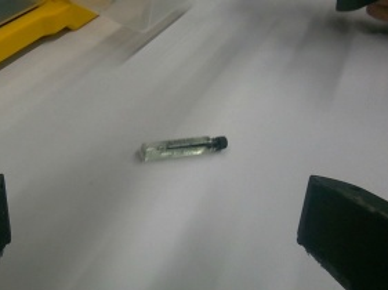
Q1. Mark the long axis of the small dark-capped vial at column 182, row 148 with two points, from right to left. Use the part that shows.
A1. column 227, row 143 and column 139, row 152

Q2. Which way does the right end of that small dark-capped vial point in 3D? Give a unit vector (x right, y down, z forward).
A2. (0.92, -0.09, 0.38)

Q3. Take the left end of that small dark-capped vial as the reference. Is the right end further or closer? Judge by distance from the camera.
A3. further

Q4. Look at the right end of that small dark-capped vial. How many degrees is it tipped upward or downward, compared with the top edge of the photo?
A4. 6 deg upward

